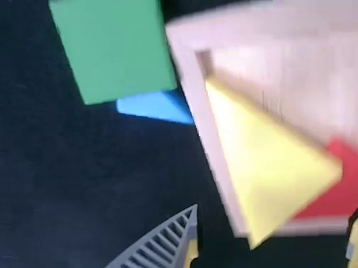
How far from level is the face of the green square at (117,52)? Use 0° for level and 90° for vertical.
10°
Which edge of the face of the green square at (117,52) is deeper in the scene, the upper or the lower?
Lower
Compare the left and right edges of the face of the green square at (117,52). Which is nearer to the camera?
Right
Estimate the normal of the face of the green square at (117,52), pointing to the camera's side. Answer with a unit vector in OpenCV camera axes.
[-0.29, 0.43, -0.86]
